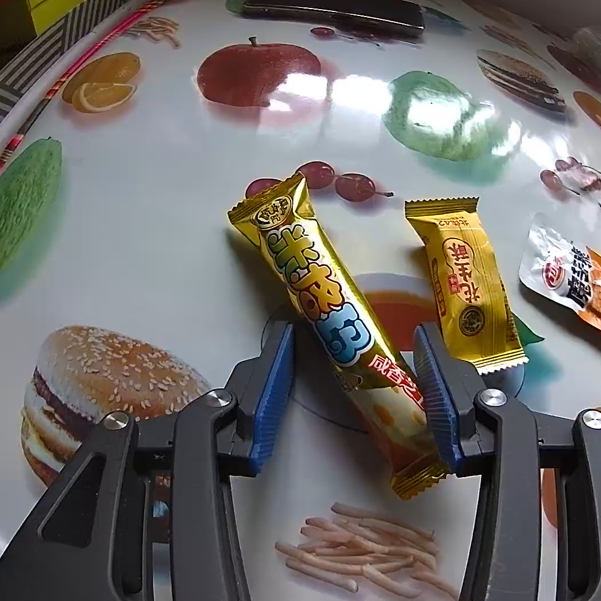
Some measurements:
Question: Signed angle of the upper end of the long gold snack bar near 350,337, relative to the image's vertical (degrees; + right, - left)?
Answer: -30

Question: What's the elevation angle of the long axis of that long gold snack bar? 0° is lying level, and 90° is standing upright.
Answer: 1°

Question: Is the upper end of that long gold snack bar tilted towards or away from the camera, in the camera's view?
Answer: Away

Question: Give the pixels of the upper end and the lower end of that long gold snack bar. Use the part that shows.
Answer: 268,187 and 438,481

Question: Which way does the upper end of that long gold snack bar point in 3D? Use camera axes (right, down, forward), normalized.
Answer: x=-0.45, y=-0.85, z=0.28

